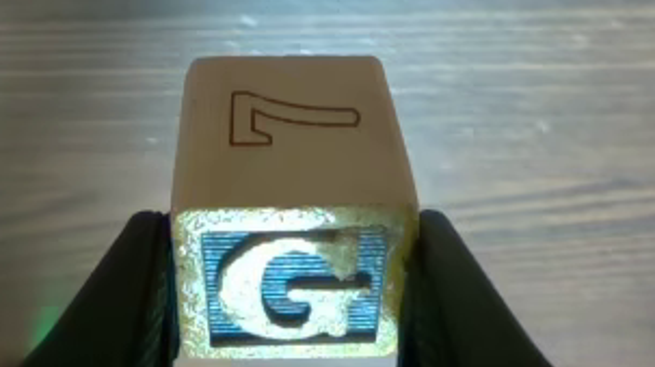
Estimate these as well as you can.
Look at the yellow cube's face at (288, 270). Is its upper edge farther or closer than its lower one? closer
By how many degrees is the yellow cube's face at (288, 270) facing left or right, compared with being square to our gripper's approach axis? 0 degrees
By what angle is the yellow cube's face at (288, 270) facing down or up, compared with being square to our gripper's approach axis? down by 5 degrees
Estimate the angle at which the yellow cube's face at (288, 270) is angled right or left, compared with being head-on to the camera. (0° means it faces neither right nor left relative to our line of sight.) right by 2 degrees
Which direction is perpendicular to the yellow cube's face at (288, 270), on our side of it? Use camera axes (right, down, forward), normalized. (0.06, 0.71, -0.71)
